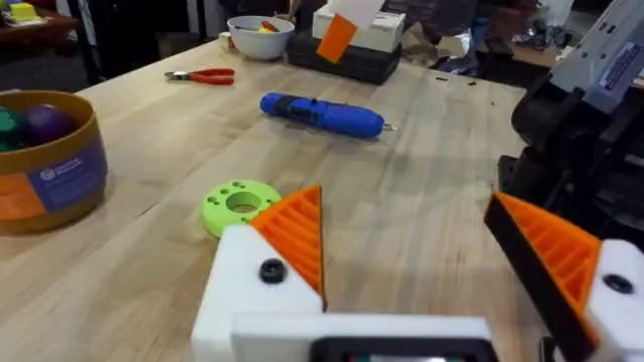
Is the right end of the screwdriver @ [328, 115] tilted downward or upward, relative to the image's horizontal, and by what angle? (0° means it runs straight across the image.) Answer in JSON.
{"direction": "down", "degrees": 13}
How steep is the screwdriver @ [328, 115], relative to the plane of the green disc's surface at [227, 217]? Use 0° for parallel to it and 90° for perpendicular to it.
1°
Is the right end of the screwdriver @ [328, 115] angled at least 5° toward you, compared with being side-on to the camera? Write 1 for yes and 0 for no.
1
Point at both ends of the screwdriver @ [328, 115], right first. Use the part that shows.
[395, 130] and [260, 100]
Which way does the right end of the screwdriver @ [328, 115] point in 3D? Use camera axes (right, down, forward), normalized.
x=0.94, y=0.25, z=-0.24
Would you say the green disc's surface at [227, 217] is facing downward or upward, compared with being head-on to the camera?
up
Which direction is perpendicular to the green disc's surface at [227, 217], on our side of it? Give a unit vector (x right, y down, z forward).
x=0.09, y=-0.81, z=-0.58
